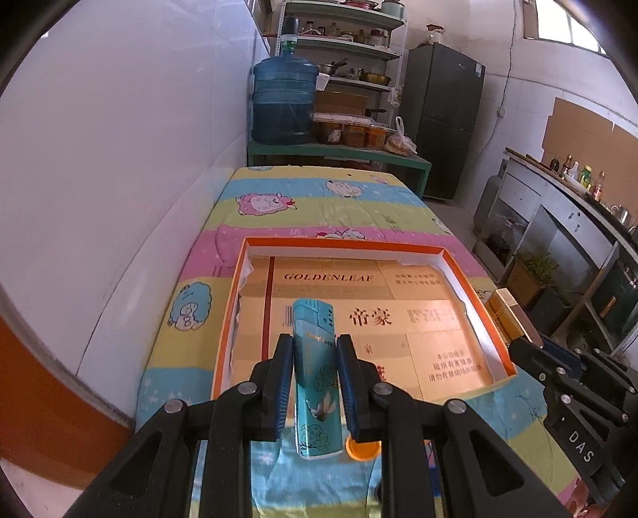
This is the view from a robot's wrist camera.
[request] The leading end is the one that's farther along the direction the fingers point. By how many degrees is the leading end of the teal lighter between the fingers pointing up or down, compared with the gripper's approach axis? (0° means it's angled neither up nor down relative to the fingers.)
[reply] up by 42°
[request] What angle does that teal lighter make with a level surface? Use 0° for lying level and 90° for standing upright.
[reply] 14°
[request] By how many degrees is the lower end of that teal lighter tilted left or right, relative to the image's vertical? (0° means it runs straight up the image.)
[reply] right by 3°
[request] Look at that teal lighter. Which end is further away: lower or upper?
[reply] the upper end
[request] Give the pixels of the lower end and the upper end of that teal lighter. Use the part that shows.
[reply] <321, 458> and <312, 298>
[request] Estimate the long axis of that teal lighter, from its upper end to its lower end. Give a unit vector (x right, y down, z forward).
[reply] [0.06, 0.80, -0.60]
